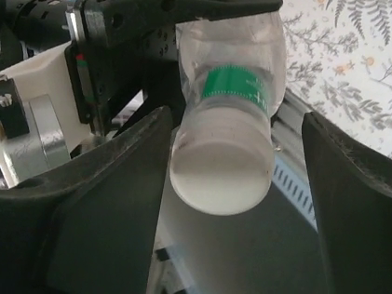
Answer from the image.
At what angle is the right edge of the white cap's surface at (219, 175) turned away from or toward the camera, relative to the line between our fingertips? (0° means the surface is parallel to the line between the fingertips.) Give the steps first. Normal (right, down, forward): x=-0.16, y=0.59, z=-0.79
Line between the fingertips: x=0.99, y=0.02, z=-0.12
Result: toward by 3°
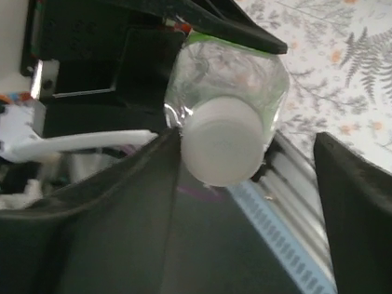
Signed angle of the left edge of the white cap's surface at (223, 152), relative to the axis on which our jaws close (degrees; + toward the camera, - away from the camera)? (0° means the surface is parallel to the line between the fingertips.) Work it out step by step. Normal (right, down, forward): x=-0.05, y=0.42, z=-0.90
Line between the fingertips: x=0.99, y=0.02, z=-0.15
Result: 5
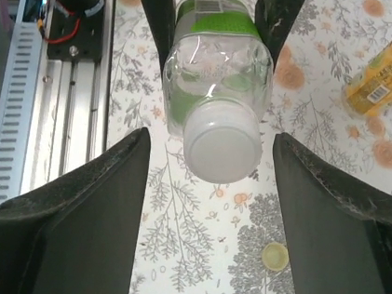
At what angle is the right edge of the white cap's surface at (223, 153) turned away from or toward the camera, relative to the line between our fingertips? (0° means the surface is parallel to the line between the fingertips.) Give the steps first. Normal (right, down, forward): x=0.05, y=0.58, z=-0.81
Line between the fingertips: x=1.00, y=0.01, z=-0.05
Result: away by 6°
